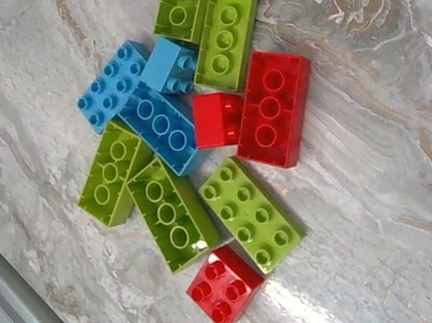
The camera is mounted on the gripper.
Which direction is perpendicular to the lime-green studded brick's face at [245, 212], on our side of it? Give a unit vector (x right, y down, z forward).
(-0.43, 0.04, -0.90)
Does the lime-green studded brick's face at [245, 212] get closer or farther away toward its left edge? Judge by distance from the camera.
farther away
